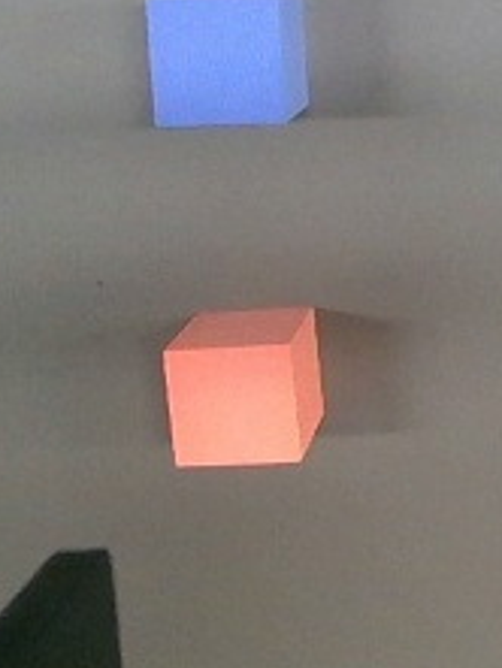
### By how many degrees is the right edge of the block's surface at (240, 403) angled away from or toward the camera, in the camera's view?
Toward the camera by 14°

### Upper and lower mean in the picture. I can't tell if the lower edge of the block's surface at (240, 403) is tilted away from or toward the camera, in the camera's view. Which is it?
Away from the camera

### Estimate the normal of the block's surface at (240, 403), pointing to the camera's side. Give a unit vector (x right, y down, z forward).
(-0.22, 0.28, -0.94)

